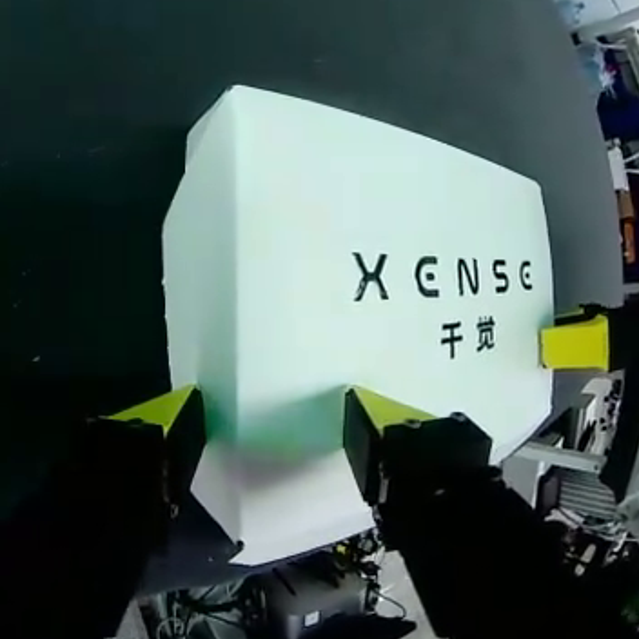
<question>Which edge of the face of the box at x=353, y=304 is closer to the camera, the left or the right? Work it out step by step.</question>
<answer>Normal (right, down, forward): x=0.56, y=0.05, z=-0.83
Result: Left</answer>
